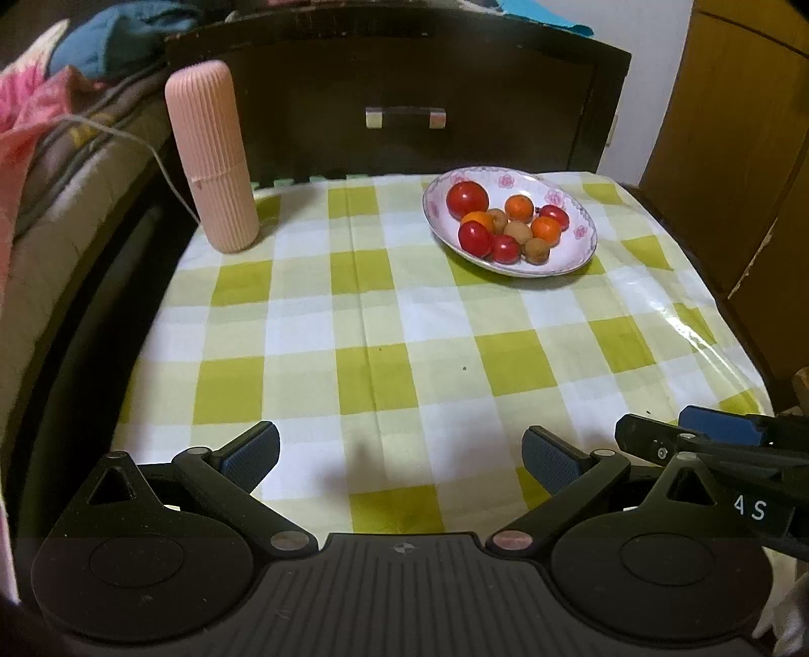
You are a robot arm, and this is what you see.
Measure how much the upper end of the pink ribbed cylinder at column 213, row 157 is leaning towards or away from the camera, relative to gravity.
0 degrees

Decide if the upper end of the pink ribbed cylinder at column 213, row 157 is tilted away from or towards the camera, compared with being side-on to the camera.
towards the camera

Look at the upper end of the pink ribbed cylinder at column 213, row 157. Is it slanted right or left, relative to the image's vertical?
left

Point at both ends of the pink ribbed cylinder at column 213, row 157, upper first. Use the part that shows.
column 192, row 65 and column 241, row 249

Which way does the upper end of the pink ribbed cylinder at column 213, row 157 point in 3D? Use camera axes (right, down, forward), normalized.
x=0.03, y=-0.61, z=-0.79

